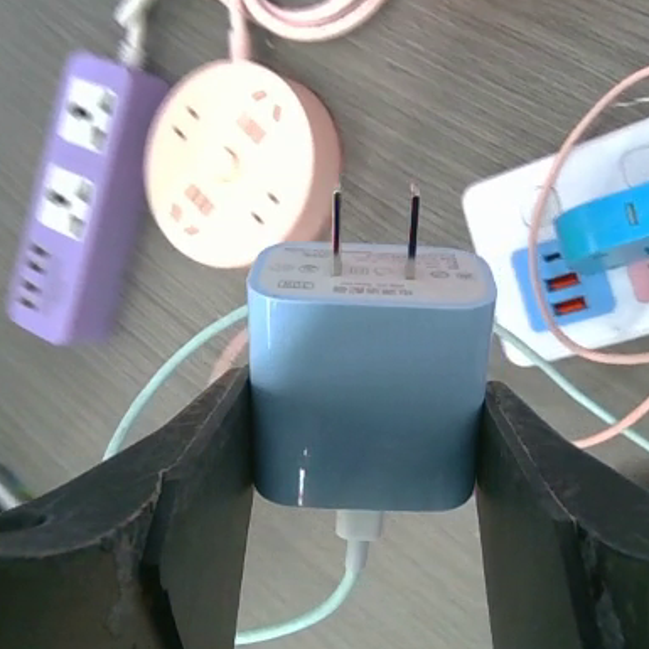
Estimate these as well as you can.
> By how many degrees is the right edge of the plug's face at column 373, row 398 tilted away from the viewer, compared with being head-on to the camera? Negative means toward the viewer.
-1
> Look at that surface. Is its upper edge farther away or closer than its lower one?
Closer
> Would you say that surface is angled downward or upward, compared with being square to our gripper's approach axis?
Up
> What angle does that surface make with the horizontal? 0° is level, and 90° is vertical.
32°
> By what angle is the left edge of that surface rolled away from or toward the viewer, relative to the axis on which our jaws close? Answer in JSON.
{"direction": "none", "degrees": 0}
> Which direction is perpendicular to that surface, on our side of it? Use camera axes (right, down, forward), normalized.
x=-0.08, y=0.40, z=-0.91
